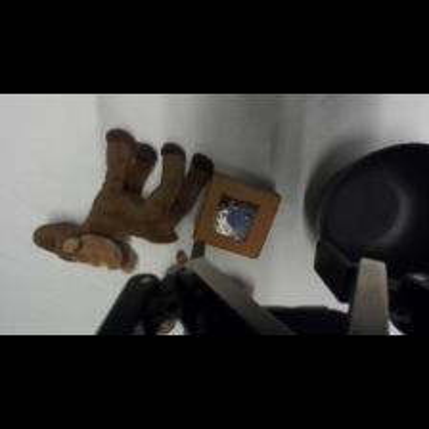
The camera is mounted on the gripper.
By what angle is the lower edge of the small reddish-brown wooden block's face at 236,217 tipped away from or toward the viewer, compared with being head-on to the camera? Away by 15 degrees
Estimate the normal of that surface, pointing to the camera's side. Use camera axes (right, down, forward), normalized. (0.00, 0.24, -0.97)
